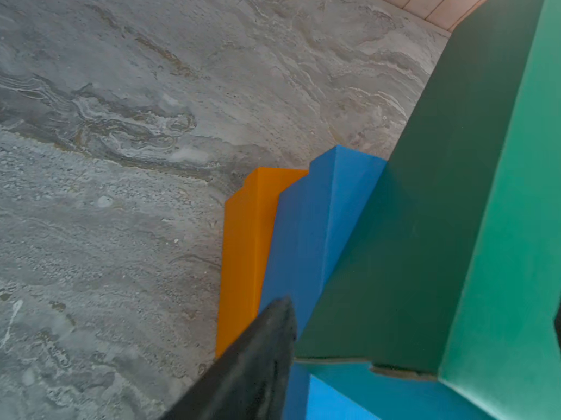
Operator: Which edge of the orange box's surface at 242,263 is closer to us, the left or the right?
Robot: Right.
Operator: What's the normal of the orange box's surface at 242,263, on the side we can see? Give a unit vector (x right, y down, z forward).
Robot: (-0.95, -0.02, -0.32)
